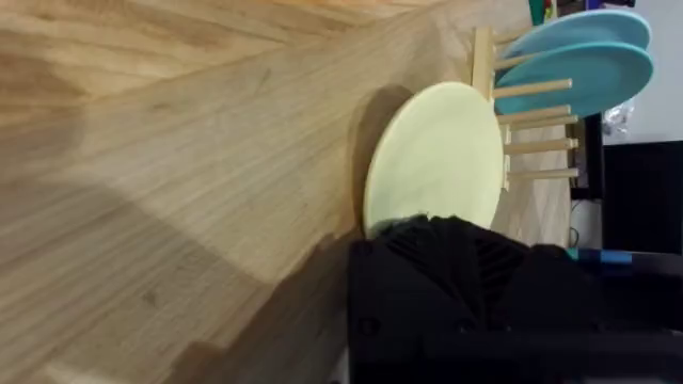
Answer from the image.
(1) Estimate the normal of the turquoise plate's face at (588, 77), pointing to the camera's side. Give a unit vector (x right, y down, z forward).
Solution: x=-0.12, y=0.93, z=-0.34
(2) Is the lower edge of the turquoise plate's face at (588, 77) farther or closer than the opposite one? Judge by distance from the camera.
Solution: Farther
